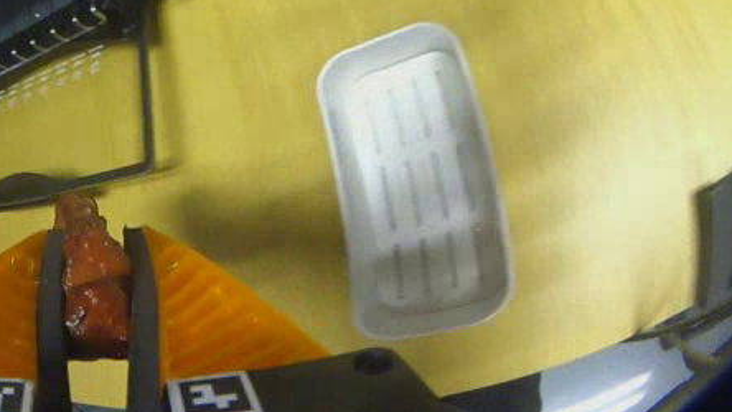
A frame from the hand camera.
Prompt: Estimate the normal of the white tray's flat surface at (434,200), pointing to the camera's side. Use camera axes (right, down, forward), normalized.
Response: [-0.27, 0.10, -0.96]

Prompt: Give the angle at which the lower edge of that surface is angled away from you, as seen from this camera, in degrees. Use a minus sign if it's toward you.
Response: 6

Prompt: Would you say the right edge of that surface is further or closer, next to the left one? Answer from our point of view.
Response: closer

